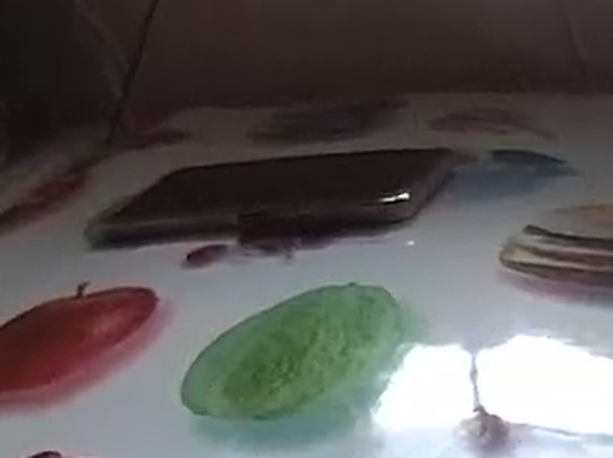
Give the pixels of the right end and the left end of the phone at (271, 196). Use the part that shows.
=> (460, 183) and (84, 220)
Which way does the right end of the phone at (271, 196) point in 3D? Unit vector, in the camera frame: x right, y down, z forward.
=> [0.89, -0.05, -0.45]
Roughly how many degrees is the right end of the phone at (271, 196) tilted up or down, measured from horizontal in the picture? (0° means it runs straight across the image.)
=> 6 degrees up
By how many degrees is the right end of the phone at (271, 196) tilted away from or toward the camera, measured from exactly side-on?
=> 29 degrees toward the camera
